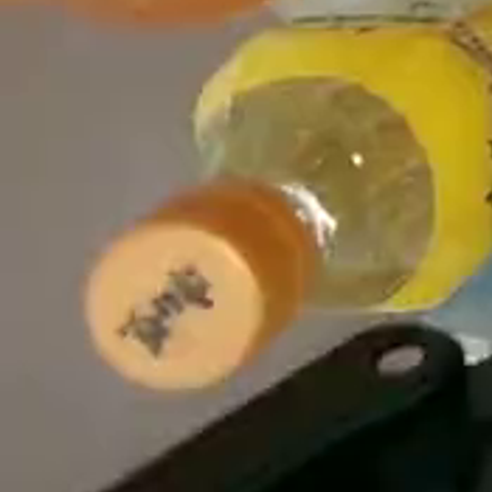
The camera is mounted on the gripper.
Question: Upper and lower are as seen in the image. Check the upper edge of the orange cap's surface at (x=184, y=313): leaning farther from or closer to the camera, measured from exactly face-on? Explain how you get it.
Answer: Normal (right, down, forward): [-0.45, 0.38, -0.81]
Result: closer

